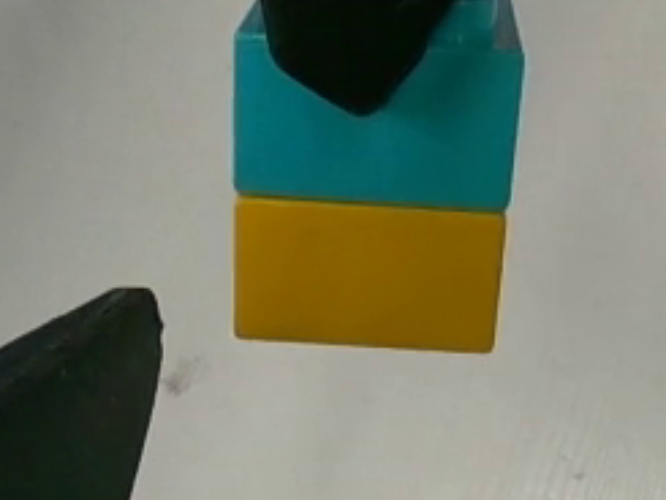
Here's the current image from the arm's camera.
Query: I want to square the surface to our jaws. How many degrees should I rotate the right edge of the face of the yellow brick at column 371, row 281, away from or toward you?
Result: 0 degrees.
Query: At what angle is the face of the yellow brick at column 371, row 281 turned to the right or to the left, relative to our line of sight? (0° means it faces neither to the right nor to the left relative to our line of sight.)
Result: 5 degrees to the left.
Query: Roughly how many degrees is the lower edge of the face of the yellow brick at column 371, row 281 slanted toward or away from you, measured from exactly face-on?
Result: 25 degrees away from me.
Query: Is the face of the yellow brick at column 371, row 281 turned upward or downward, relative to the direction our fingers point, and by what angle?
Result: 30 degrees upward.
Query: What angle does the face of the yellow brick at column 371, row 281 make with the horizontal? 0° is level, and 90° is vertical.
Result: 47 degrees.
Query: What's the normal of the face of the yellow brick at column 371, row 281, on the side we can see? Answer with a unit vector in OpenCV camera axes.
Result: (-0.11, 0.40, -0.91)
